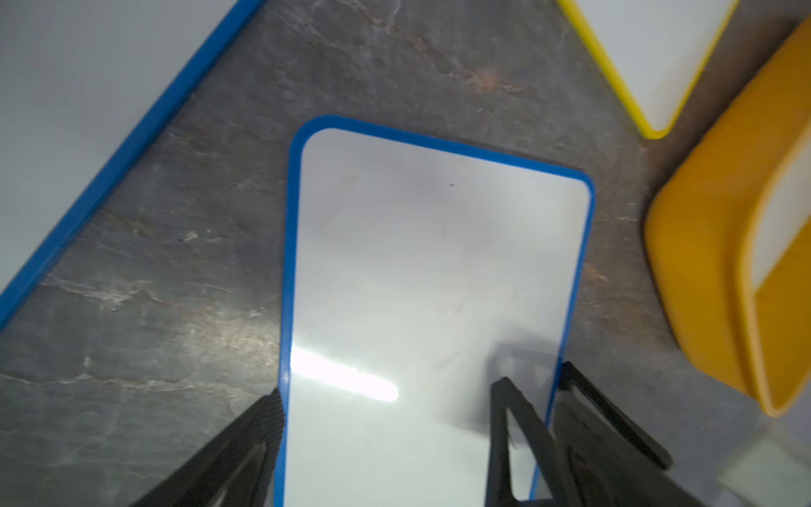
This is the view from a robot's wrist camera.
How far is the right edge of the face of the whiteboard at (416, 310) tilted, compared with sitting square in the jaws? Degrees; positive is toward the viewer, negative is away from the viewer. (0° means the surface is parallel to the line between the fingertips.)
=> -22
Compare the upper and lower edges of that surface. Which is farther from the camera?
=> Lower.
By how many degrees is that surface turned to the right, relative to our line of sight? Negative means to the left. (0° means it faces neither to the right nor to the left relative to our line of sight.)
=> 25
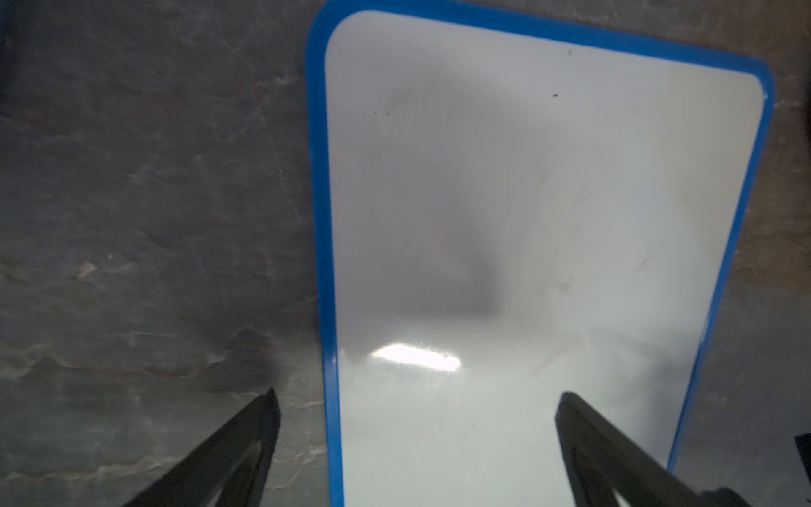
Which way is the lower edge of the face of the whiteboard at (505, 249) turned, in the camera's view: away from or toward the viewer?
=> Away.
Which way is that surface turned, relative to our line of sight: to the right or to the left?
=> Right.
